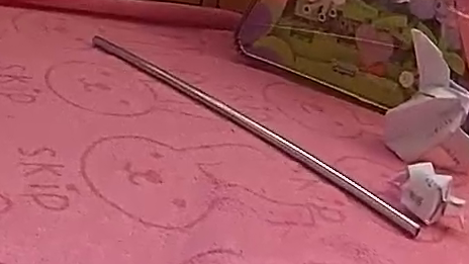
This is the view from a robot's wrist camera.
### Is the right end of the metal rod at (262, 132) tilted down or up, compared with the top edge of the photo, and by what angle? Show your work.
Ends: right (420, 235); left (93, 39)
Result: 31° down

